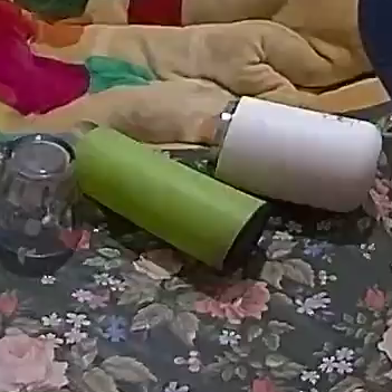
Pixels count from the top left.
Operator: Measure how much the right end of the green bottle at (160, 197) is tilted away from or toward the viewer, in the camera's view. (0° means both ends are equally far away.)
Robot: toward the viewer by 21 deg
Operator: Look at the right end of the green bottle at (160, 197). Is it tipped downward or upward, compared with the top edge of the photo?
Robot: downward
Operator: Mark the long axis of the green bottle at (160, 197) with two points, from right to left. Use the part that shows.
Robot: (251, 245) and (71, 143)
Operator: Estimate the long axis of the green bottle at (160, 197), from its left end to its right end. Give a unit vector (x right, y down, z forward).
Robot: (0.82, 0.48, -0.31)
